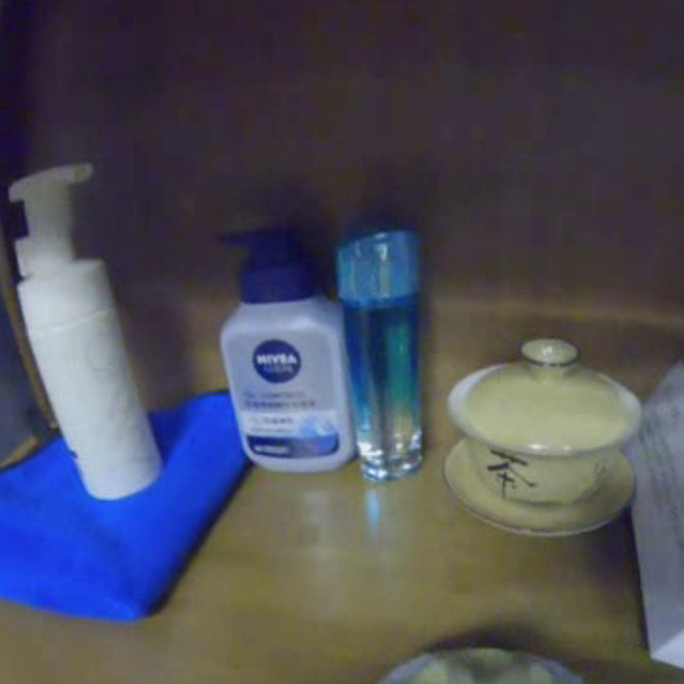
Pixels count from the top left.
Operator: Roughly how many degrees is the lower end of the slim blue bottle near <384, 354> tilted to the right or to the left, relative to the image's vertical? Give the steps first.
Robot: Ends: lower <392, 479>; upper <379, 229>
Result: Right by 3°.
